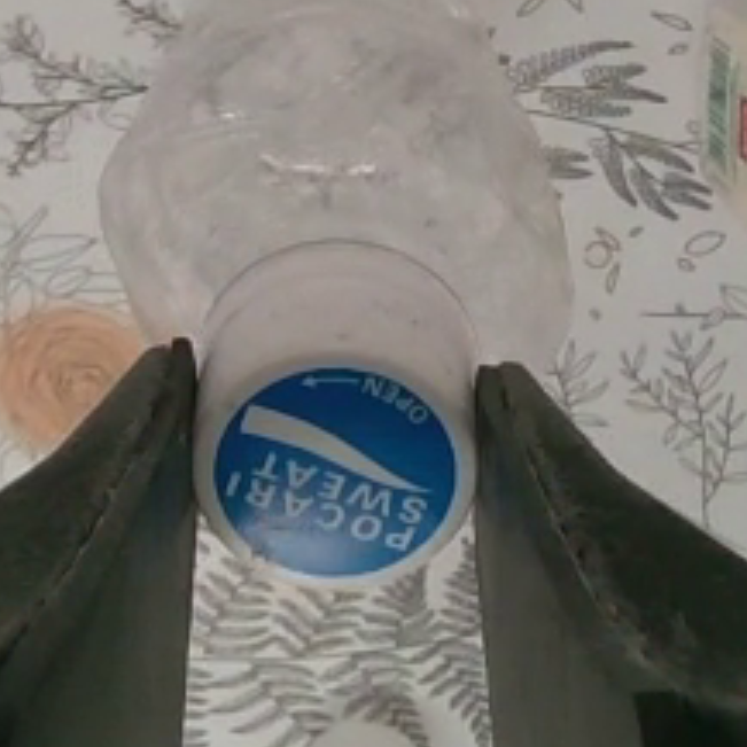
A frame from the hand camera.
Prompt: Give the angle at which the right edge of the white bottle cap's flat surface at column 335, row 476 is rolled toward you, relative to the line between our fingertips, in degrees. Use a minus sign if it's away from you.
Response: -2

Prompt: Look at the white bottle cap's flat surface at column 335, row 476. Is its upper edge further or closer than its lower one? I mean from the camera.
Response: Closer

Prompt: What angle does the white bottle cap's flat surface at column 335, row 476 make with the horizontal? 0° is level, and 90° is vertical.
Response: 5 degrees

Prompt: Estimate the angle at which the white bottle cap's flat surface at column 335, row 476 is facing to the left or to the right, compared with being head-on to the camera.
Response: 1 degree right

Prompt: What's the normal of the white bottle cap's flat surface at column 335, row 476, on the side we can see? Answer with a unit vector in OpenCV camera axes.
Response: x=0.04, y=0.35, z=-0.93

